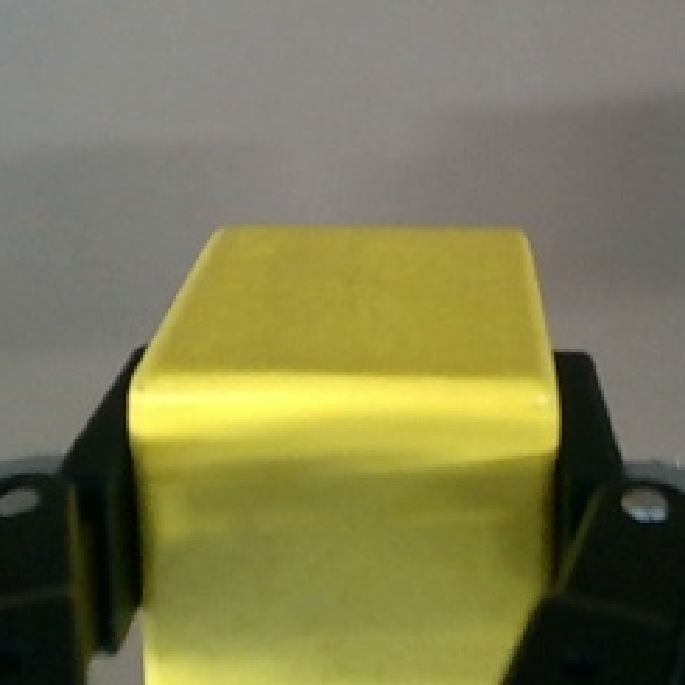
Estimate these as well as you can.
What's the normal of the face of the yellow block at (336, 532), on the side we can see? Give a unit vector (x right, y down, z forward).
[-0.08, 0.48, -0.87]
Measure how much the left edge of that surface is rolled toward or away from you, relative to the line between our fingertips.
1° away
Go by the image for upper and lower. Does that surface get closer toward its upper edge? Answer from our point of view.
yes
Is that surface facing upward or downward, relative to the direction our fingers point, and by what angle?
5° down
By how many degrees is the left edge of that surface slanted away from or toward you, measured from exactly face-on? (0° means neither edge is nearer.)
6° away
